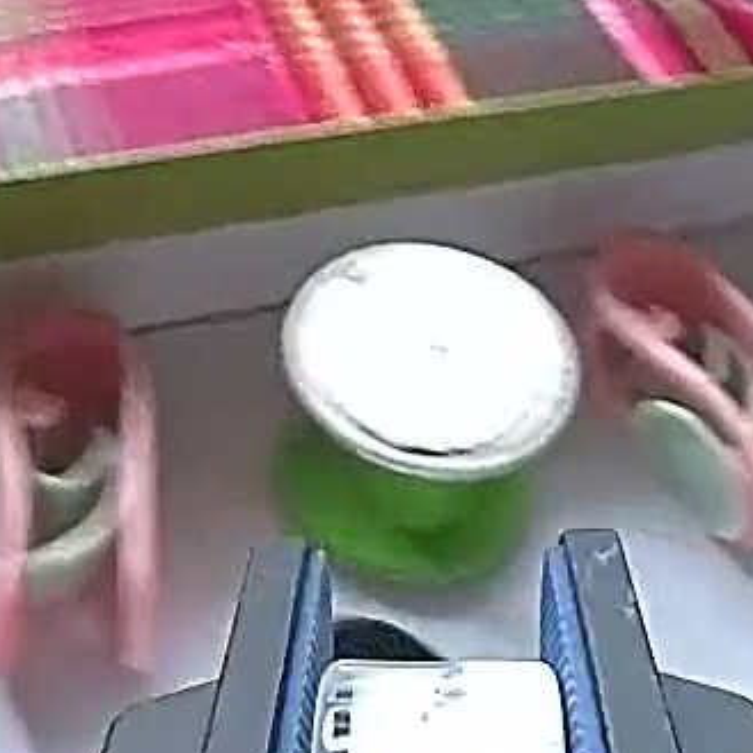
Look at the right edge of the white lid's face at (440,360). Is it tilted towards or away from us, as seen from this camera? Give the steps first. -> Normal (right, down, forward): x=0.12, y=-0.58, z=-0.81
Result: away from us
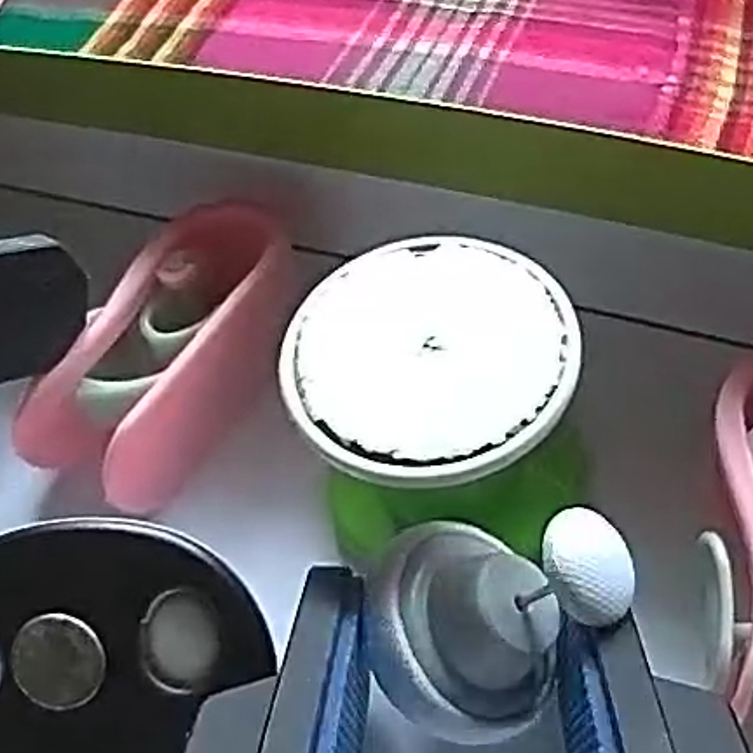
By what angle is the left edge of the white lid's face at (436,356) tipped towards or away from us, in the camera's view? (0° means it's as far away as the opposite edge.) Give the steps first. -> Normal (right, down, forward): x=-0.16, y=-0.58, z=-0.80
Result: away from us by 8 deg
